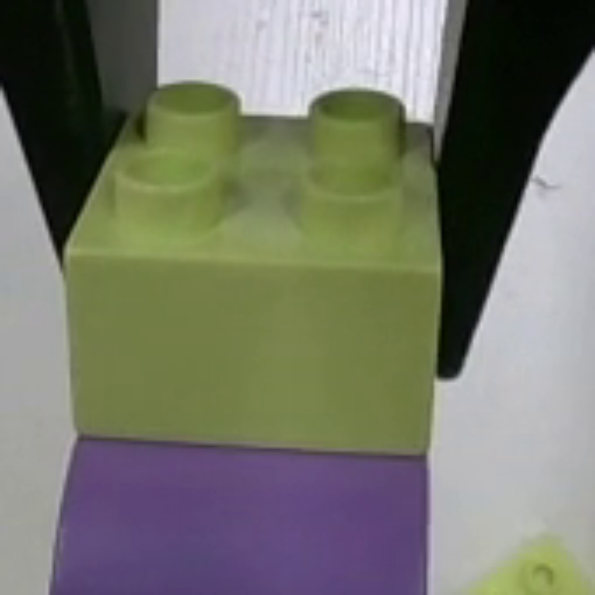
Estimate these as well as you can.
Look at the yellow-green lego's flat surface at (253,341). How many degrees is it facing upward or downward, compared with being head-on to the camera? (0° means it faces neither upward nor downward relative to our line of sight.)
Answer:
Downward by 32 degrees
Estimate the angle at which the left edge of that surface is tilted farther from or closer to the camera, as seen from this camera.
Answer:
Farther from the camera by 5 degrees
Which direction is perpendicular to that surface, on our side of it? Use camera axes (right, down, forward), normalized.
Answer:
[-0.05, 0.50, -0.86]
